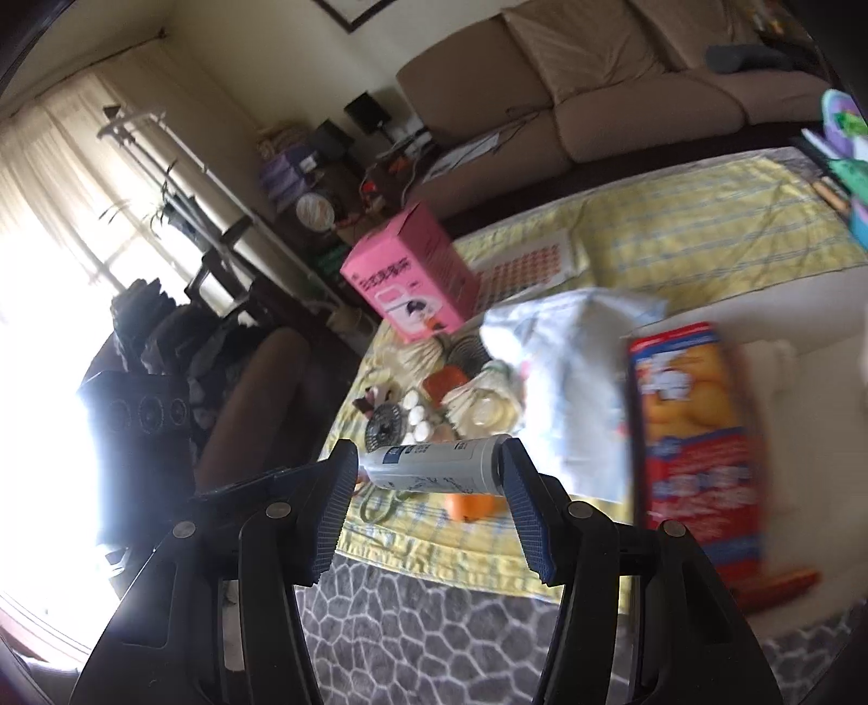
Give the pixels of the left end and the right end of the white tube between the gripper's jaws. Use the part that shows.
column 359, row 468 and column 510, row 467
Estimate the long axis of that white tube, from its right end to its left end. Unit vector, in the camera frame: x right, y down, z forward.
(-0.80, 0.21, 0.55)
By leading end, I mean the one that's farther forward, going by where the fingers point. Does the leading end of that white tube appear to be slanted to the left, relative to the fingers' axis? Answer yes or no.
Yes
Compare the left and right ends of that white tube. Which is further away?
Left
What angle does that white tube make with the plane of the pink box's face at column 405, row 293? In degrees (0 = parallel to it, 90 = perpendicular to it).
0 deg
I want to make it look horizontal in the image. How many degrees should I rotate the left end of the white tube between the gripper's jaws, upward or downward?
Turn it 1 deg up
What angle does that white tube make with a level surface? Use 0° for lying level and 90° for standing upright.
0 deg
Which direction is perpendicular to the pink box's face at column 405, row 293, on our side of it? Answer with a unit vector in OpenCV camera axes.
(-0.24, 0.73, -0.64)
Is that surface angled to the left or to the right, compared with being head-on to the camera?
Left
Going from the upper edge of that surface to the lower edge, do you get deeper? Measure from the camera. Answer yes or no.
Yes
